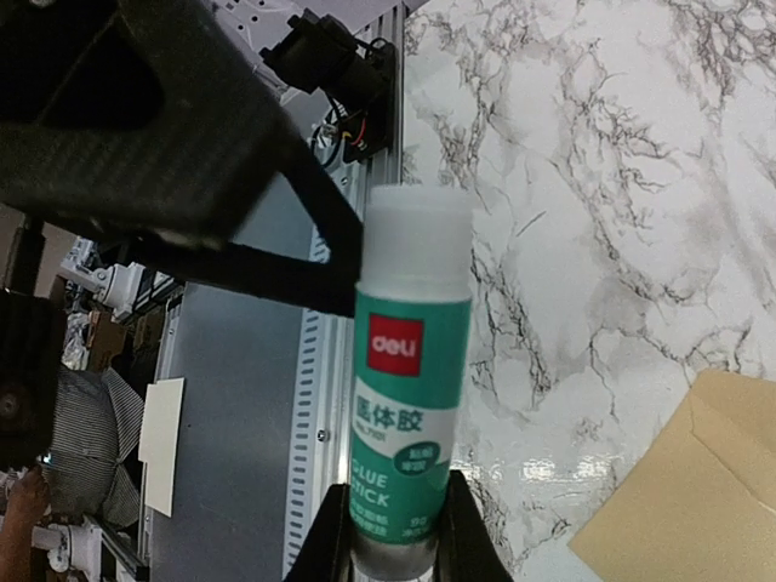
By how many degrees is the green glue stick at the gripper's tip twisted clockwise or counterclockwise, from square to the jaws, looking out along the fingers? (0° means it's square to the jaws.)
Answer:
Clockwise by 4°
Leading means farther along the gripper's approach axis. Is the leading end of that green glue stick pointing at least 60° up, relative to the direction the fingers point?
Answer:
Yes
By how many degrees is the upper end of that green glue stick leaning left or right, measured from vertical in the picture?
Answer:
Right by 5°
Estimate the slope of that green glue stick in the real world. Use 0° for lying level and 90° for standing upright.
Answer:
24°
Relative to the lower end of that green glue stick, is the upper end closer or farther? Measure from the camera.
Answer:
Closer
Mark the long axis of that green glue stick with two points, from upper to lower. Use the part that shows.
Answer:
421,186 and 387,580
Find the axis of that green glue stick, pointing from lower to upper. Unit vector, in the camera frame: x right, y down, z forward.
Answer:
[0.06, -0.98, -0.18]
